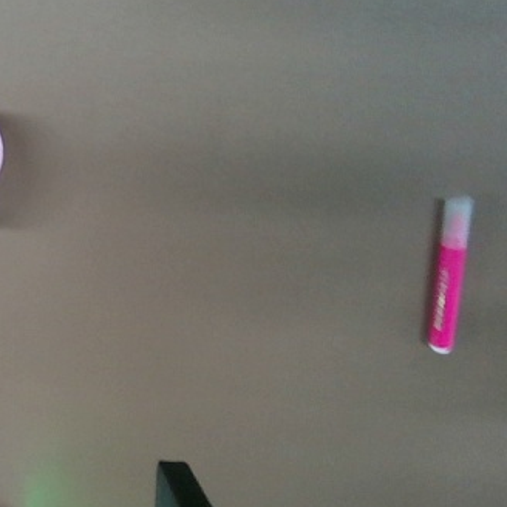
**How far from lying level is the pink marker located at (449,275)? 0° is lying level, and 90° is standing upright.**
2°.

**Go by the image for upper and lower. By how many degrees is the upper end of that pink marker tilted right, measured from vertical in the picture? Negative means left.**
8

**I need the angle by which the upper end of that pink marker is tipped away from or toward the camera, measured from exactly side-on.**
Toward by 30°.

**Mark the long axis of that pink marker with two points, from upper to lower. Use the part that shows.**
(460,196) and (438,353)

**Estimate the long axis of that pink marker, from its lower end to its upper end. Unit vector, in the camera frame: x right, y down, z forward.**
[-0.04, -0.88, -0.48]

